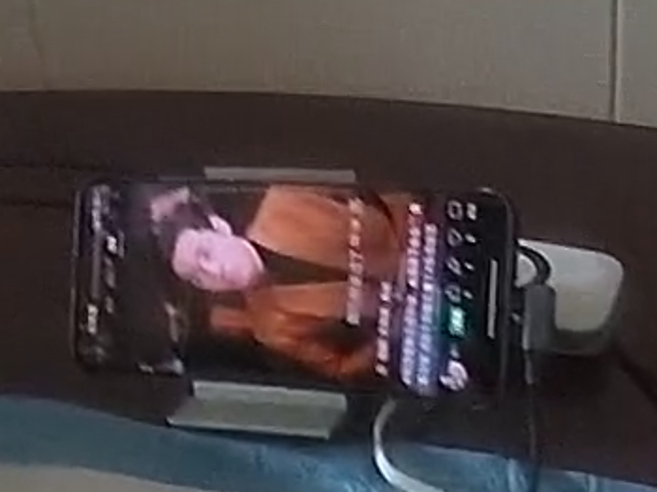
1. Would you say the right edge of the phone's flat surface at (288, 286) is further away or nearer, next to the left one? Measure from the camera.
Nearer
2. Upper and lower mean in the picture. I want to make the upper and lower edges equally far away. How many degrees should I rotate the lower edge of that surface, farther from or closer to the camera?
Turn it farther from the camera by 3 degrees
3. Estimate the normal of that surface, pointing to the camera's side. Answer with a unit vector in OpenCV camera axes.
(-0.22, -0.09, -0.97)
